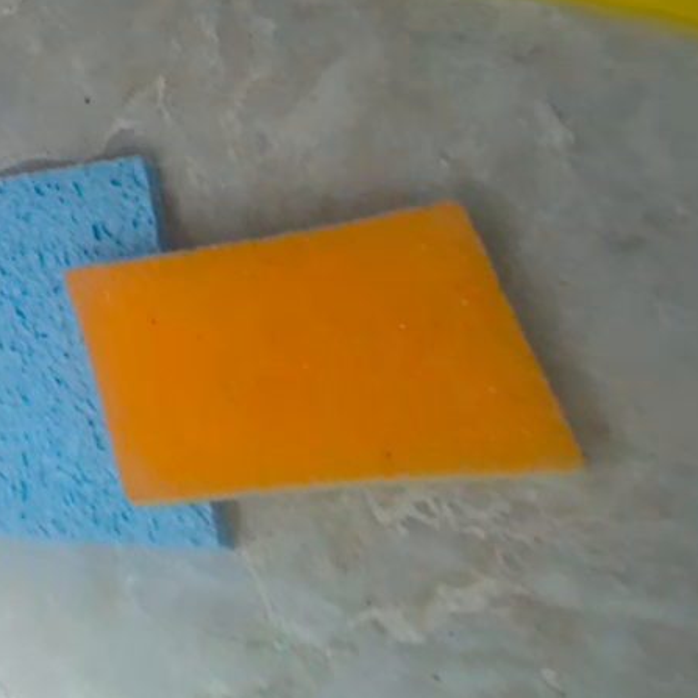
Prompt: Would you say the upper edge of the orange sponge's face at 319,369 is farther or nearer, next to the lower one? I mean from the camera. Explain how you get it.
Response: Normal (right, down, forward): (0.00, -0.18, -0.98)
Result: farther

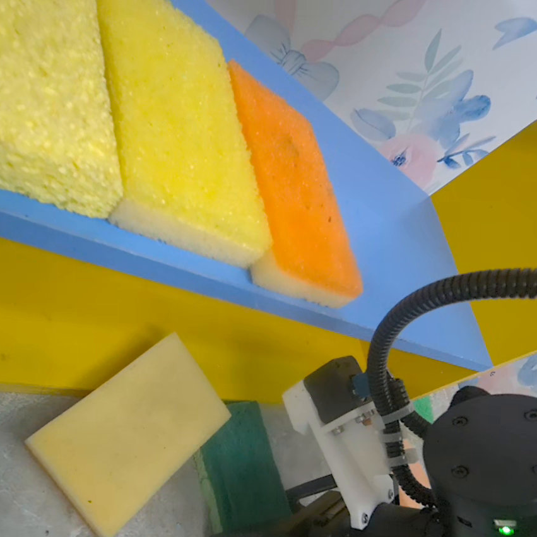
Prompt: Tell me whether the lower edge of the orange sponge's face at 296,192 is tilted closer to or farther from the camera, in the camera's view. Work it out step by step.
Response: Normal (right, down, forward): (0.68, -0.49, -0.54)
Result: closer to the camera

